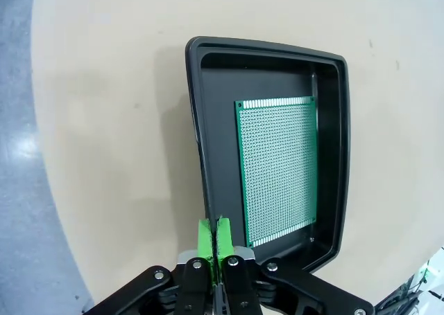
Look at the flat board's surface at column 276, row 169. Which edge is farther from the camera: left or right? Right
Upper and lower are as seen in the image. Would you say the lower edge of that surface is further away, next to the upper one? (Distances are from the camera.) Yes
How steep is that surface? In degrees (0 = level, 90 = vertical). 6°
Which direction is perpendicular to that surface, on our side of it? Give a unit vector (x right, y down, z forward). x=0.42, y=0.17, z=-0.89
